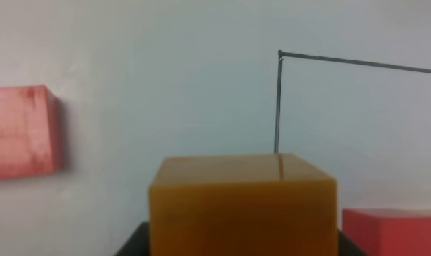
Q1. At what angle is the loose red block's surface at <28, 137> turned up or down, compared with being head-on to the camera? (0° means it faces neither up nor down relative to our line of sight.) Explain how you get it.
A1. Normal (right, down, forward): (0.28, -0.08, -0.96)
Result: up by 4 deg

